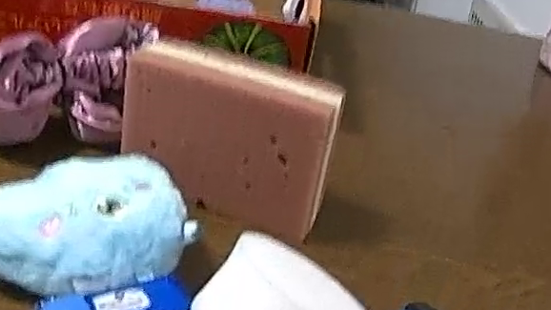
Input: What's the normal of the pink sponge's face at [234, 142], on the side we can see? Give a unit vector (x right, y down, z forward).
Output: [-0.32, 0.39, -0.86]
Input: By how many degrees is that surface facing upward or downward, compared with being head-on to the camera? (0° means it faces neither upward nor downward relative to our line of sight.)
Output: Down by 24 degrees
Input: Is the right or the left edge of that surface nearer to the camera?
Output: Right
